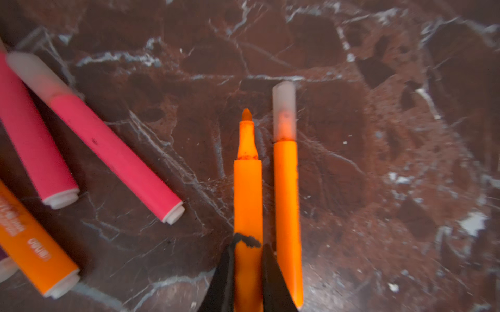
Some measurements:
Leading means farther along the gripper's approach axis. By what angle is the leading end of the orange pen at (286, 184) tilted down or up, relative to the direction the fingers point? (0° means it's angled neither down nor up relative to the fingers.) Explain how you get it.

Ends: upper (282, 82); lower (291, 306)
Axis, lower to upper (right, down, forward): (-0.02, -0.99, 0.10)
Fingers: (-0.02, -0.45, 0.89)
Result: 57° up

